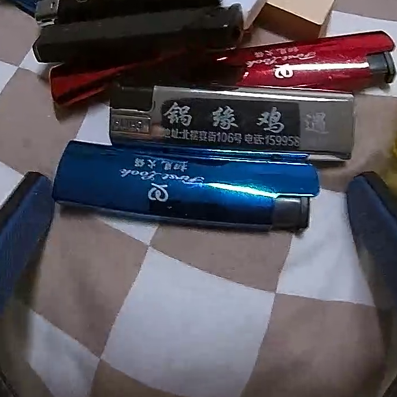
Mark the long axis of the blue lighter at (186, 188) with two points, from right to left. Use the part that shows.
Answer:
(318, 192) and (55, 172)
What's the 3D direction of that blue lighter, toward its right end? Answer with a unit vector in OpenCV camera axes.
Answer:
[0.99, 0.07, -0.12]
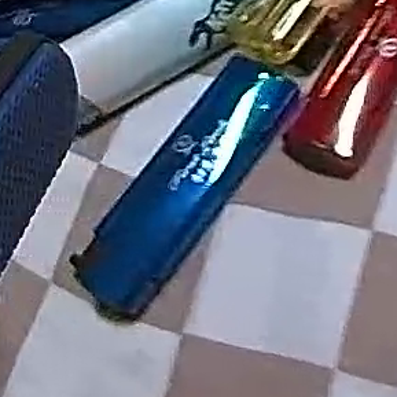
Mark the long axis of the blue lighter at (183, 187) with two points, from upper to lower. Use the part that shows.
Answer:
(272, 63) and (96, 310)
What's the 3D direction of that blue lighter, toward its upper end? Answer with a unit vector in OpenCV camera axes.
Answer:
[0.56, -0.80, 0.21]
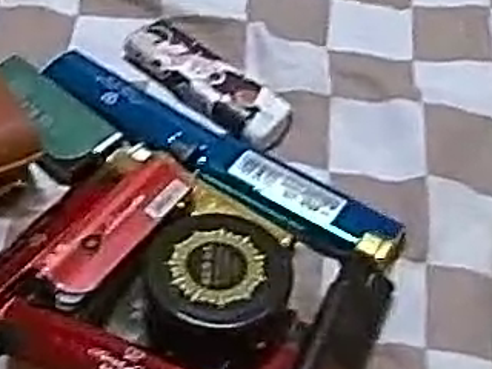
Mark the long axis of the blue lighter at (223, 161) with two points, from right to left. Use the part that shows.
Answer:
(396, 260) and (51, 60)
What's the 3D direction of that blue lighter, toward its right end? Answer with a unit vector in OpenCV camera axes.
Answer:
[0.81, 0.47, -0.36]
